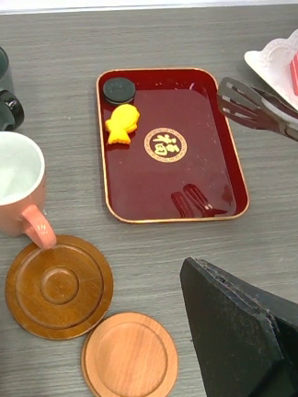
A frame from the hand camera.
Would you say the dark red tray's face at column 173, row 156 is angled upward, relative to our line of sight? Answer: yes
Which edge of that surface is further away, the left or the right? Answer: right
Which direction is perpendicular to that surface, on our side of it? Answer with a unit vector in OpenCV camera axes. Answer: (0.17, -0.49, -0.85)
